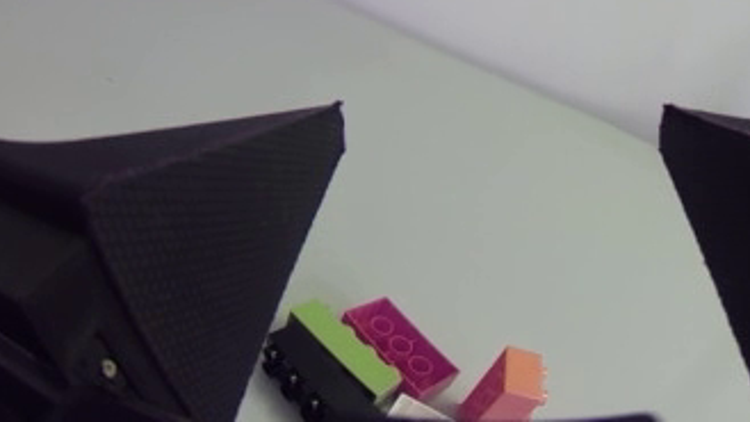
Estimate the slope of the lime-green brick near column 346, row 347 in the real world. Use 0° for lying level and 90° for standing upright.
1 degree
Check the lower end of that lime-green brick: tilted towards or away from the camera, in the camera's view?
towards
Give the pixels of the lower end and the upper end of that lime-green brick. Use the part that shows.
column 393, row 392 and column 302, row 301
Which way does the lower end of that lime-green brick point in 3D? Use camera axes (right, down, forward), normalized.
(0.65, 0.63, -0.43)
